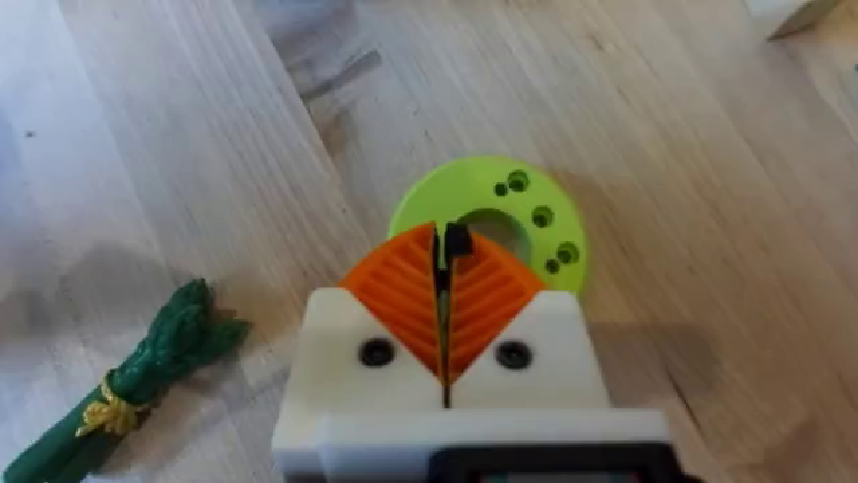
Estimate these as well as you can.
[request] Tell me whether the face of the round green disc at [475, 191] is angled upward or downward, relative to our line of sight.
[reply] Upward.
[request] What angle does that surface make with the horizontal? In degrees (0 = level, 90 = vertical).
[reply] 2 deg.
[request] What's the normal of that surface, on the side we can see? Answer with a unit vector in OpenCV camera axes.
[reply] x=-0.03, y=-0.23, z=-0.97
